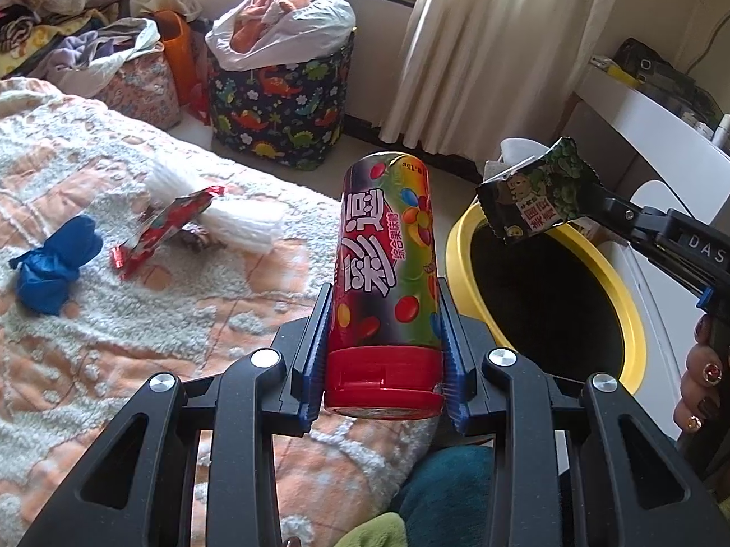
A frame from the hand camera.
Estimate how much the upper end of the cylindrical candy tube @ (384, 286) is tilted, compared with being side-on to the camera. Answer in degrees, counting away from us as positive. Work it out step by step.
Ends: upper (385, 152); lower (381, 418)
Axis, lower to upper (right, down, forward): (0.04, -0.92, 0.39)
Result: 25

